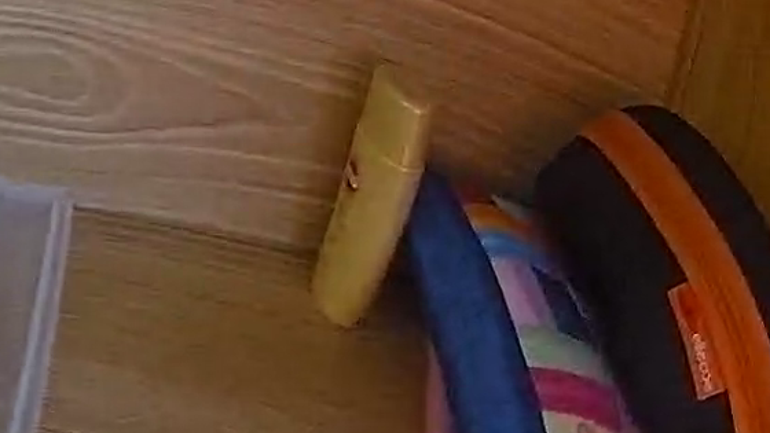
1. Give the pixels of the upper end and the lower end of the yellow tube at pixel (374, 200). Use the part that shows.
(408, 73) and (331, 324)
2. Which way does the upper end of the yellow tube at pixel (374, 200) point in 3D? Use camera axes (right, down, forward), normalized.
x=0.33, y=-0.85, z=-0.41
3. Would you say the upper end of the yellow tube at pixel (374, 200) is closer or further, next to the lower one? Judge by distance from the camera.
Closer
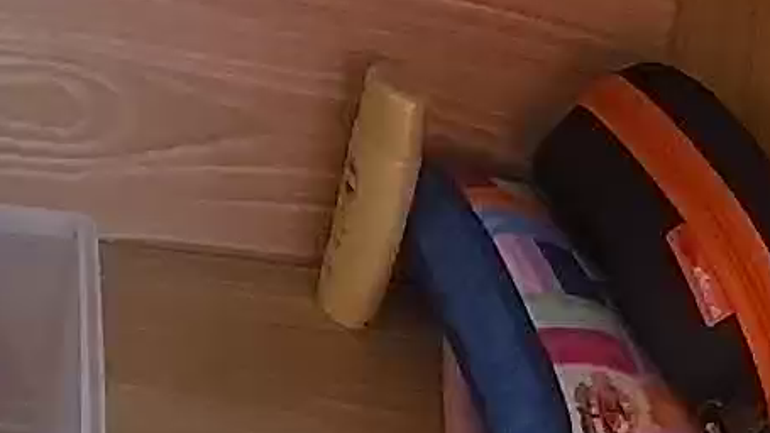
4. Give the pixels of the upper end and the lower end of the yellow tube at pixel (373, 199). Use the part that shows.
(399, 70) and (340, 327)
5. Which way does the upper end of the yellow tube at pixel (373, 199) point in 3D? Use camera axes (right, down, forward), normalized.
x=0.25, y=-0.88, z=-0.40
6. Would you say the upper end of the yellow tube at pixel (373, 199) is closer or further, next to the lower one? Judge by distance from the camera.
Closer
